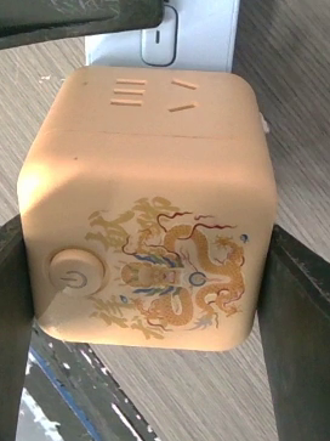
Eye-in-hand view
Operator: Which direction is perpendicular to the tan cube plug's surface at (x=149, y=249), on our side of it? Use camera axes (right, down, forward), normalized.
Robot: [-0.06, 0.58, -0.81]
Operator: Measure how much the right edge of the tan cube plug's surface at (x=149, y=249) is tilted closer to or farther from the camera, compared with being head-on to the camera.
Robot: closer to the camera by 6°
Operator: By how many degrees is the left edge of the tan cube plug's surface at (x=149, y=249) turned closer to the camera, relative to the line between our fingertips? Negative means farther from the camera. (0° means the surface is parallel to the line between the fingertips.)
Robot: -4
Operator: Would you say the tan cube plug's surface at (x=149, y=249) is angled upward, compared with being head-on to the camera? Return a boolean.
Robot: false
